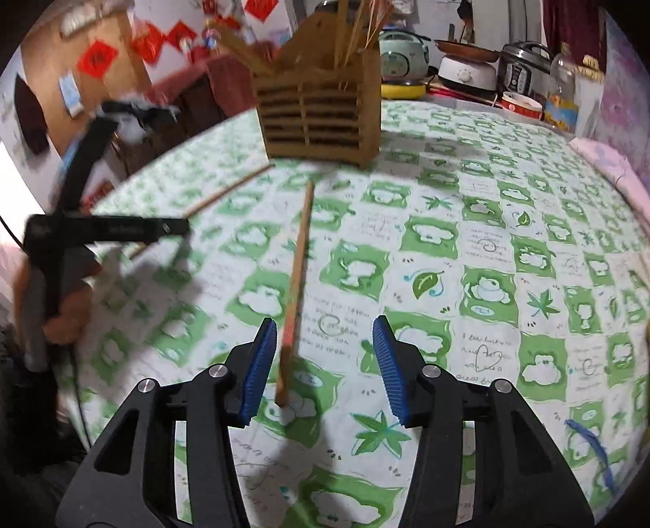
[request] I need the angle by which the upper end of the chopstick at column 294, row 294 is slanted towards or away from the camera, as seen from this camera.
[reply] away from the camera by 44°
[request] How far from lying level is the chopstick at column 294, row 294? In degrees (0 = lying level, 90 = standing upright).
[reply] 0°
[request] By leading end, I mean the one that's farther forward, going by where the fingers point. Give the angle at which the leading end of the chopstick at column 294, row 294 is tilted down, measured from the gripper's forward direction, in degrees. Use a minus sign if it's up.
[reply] -32
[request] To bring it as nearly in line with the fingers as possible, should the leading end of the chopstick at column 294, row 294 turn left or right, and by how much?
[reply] turn it left by 2°
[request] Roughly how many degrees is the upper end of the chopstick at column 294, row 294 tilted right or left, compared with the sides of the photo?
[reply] right by 8°
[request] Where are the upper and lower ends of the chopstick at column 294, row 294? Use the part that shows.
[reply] column 311, row 180 and column 281, row 407
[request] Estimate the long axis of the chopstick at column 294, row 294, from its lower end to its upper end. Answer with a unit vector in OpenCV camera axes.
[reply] x=0.04, y=-0.74, z=0.67
